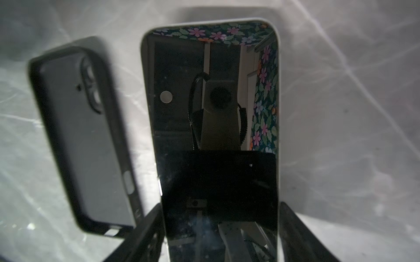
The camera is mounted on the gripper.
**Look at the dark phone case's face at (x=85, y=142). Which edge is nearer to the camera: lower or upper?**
Upper

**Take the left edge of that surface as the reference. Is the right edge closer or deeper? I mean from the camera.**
Closer

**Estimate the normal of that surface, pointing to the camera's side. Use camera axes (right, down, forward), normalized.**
(-0.27, 0.25, -0.93)

